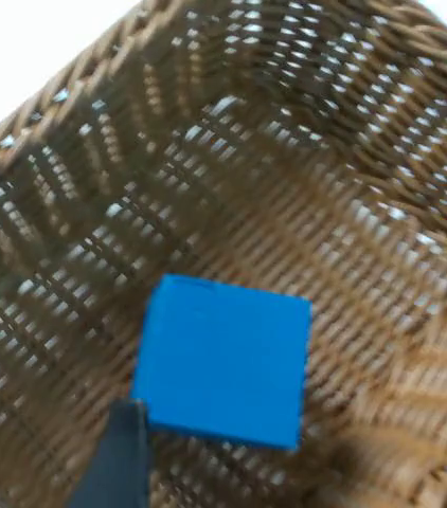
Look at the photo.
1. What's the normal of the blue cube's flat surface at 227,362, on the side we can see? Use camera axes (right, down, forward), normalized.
(0.17, -0.35, -0.92)
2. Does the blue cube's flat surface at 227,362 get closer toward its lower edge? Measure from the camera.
Yes
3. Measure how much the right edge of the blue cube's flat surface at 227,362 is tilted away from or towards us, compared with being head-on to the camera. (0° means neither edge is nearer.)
10° away
